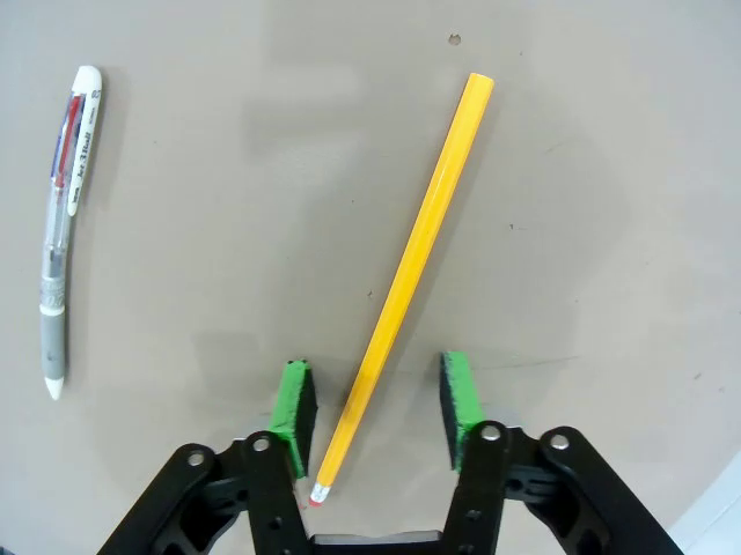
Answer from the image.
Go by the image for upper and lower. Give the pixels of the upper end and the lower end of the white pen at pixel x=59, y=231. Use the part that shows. x=96, y=67 and x=53, y=399
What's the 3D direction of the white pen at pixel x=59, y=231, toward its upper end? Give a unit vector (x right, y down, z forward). (0.41, -0.85, -0.33)
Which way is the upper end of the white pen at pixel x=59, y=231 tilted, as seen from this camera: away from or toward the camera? toward
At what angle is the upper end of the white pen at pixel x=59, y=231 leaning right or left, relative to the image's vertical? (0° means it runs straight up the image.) 7° right
